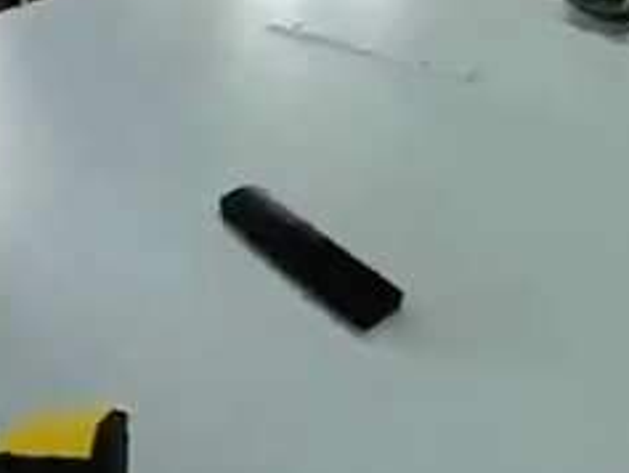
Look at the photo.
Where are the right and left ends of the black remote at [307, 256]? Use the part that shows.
[390, 319] and [227, 190]
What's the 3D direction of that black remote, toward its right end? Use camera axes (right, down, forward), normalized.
x=0.65, y=0.49, z=-0.58
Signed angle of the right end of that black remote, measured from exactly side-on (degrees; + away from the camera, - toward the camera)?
-36
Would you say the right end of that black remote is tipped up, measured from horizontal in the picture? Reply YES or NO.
NO
